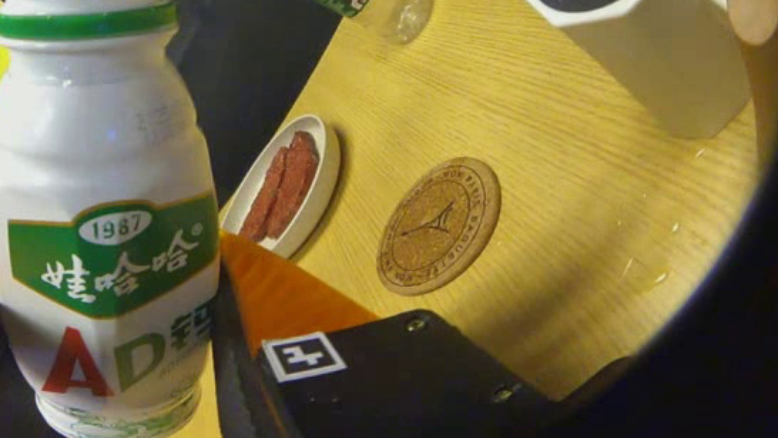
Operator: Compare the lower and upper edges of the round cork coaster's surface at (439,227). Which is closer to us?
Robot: lower
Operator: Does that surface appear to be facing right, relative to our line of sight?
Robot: nope
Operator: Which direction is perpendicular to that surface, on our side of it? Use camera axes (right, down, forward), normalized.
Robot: x=-0.79, y=-0.36, z=-0.50
